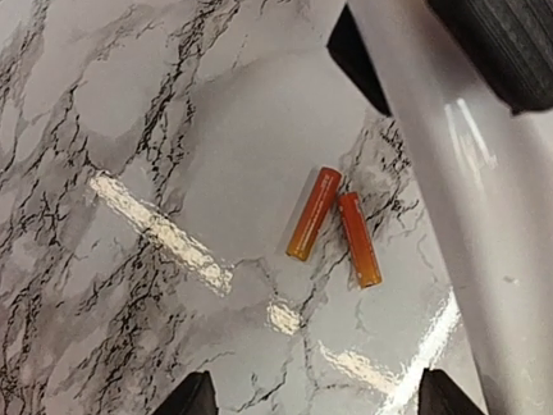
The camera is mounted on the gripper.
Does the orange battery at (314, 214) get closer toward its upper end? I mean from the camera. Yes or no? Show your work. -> Ends: upper (334, 170); lower (294, 257)
Axis, lower to upper (right, down, forward): (0.43, -0.88, 0.19)
Result: No
